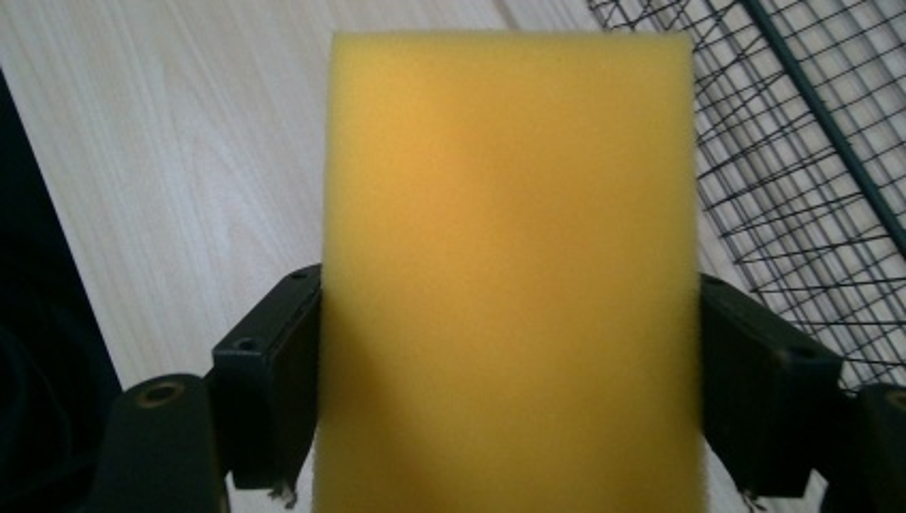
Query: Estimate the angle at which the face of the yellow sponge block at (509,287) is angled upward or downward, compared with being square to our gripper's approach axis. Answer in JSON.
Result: {"direction": "up", "degrees": 21}
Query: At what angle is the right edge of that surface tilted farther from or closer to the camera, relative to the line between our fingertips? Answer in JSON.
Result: {"direction": "closer", "degrees": 1}
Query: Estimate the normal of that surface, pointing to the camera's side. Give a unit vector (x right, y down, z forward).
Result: (0.00, -0.05, -1.00)
